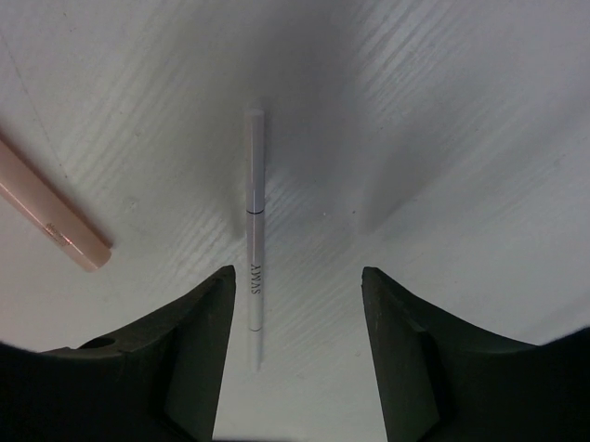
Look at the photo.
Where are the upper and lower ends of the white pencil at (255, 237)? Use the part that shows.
(254, 108) and (257, 370)

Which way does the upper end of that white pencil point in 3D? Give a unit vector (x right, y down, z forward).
(0.06, -0.81, -0.59)

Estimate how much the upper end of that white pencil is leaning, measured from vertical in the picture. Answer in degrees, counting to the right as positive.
-1

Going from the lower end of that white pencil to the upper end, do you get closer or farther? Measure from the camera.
closer

